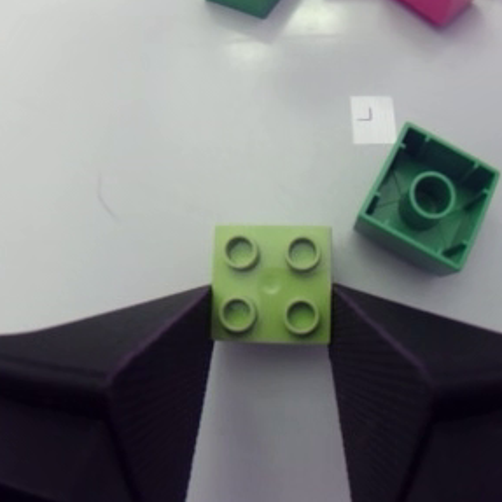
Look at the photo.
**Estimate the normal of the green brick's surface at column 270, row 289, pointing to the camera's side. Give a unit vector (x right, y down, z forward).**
x=-0.12, y=-0.09, z=-0.99

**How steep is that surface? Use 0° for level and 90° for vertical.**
4°

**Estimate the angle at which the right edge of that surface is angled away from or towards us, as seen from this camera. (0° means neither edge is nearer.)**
4° towards

